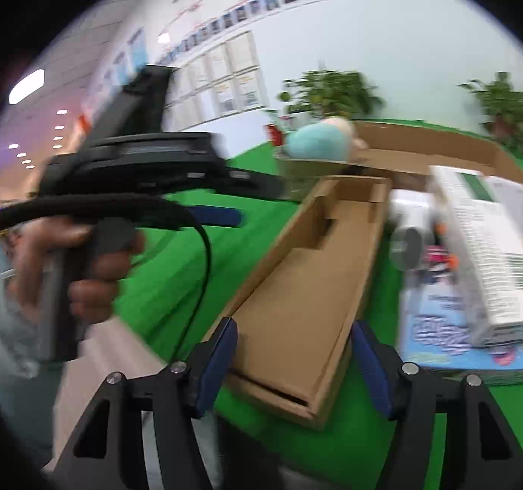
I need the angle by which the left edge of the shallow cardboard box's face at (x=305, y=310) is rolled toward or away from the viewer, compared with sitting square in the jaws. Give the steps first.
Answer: Normal (right, down, forward): (-0.20, -0.83, -0.52)
Line between the fingertips: (0.99, 0.00, -0.14)
Result: away by 7°
